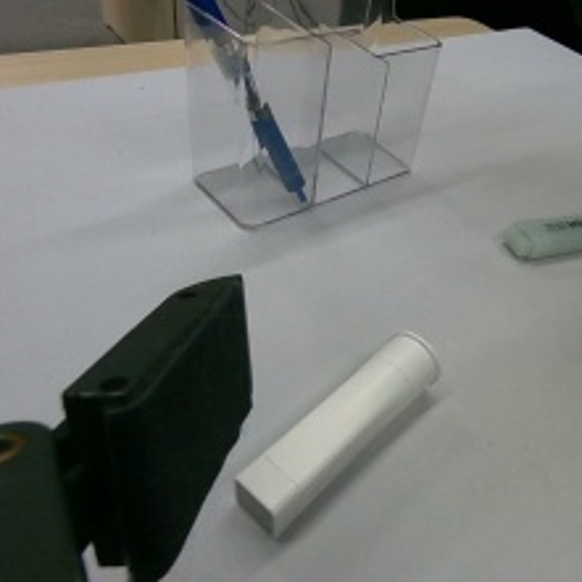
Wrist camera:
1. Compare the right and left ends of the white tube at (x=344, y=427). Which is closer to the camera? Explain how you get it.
Ends: right (x=428, y=346); left (x=251, y=516)
Axis, left to right (right, down, forward): [0.72, -0.50, 0.48]
Result: left
